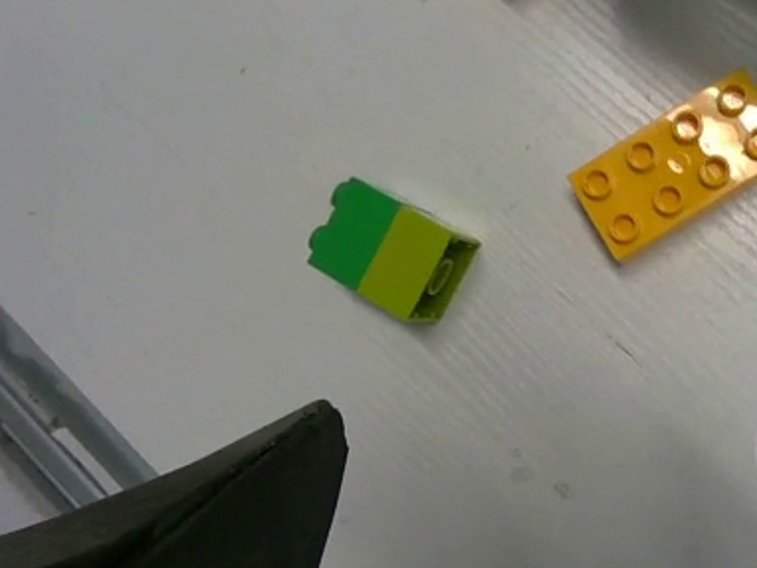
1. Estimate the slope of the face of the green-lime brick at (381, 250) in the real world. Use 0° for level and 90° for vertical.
1°
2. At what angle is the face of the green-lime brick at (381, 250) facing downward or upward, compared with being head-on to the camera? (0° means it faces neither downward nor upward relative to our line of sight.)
upward by 6°
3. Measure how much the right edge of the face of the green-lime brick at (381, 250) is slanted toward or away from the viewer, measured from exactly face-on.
toward the viewer by 24°
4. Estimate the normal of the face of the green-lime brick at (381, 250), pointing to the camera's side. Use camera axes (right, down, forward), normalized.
[-0.42, -0.05, -0.91]
